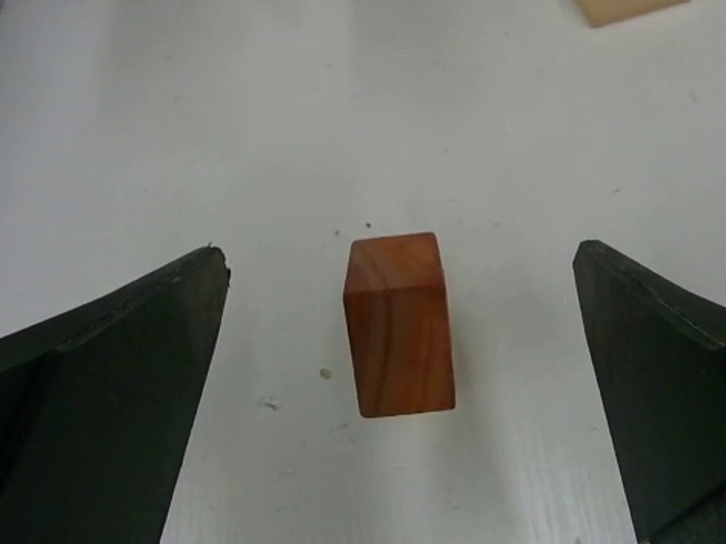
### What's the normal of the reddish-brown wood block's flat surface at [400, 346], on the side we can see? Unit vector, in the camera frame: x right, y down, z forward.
(-0.04, 0.41, -0.91)

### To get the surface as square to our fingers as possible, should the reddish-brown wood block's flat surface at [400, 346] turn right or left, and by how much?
Turn it left by 4 deg

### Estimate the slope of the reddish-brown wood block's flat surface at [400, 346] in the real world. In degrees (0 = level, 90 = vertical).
45 deg

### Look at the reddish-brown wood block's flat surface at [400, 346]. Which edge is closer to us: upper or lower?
The upper edge

